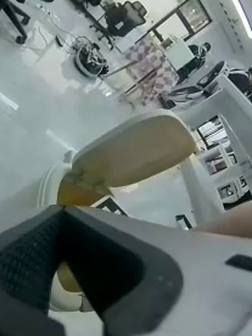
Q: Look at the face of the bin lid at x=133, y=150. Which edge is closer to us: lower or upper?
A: The upper edge
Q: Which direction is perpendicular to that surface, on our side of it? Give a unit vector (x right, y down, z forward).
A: [0.12, 0.87, -0.47]
